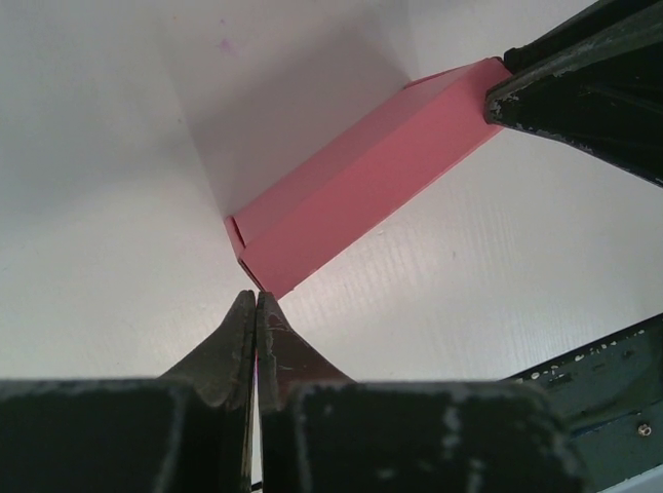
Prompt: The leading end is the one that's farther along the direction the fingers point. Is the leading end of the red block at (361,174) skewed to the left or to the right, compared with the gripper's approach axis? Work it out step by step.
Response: Ends: right (503,65); left (241,265)
Axis, left to right (right, down, forward): (0.79, -0.61, 0.06)
Fingers: (-0.10, -0.77, 0.63)
Result: To the right

